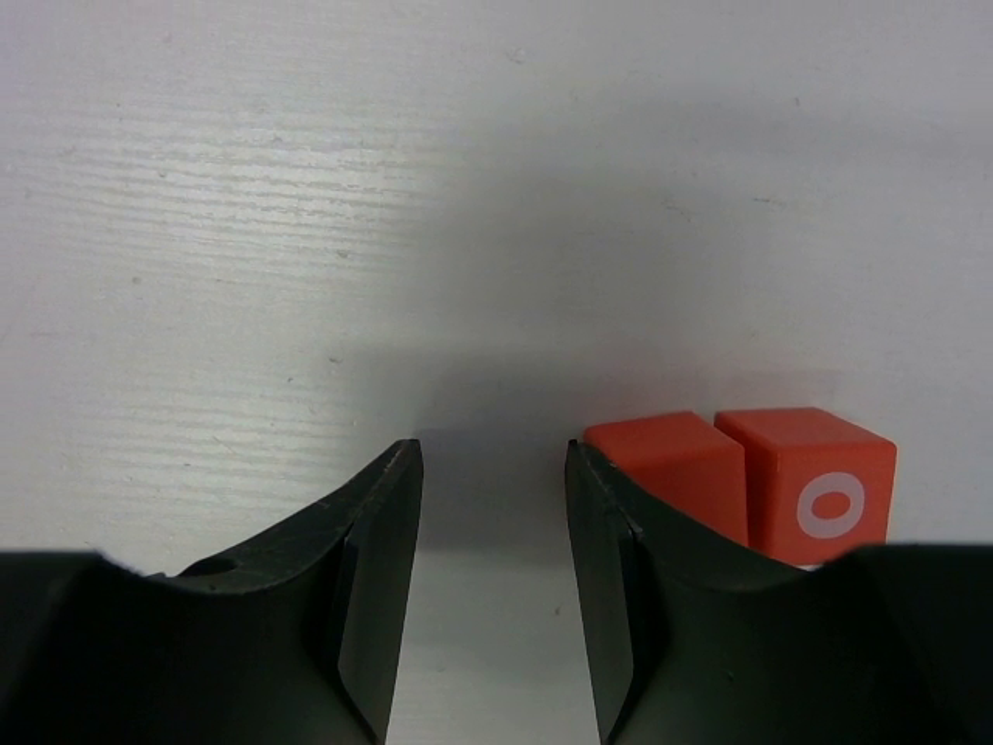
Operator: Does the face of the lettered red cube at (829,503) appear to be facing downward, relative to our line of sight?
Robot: Yes
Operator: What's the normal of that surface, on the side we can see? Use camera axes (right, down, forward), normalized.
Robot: (0.07, 0.20, -0.98)
